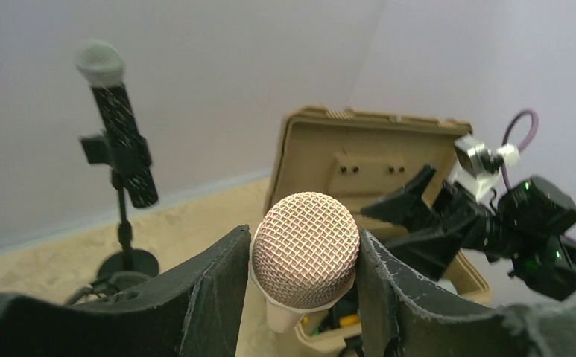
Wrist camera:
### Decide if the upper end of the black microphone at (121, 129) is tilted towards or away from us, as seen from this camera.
Towards.

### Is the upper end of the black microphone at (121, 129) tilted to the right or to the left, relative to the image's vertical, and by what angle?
16 deg left.

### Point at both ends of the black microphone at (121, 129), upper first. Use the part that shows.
(95, 40) and (144, 207)

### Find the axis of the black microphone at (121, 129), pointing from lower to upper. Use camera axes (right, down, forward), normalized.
[-0.03, -0.88, -0.48]

